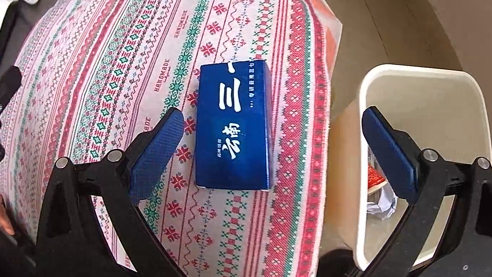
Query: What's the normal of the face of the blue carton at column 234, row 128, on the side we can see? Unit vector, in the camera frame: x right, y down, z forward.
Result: (-0.13, -0.13, -0.98)
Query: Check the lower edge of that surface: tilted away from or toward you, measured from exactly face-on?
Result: toward
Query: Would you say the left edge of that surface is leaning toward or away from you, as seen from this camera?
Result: away
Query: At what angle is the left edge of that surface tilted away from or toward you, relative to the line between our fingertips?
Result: away by 1°
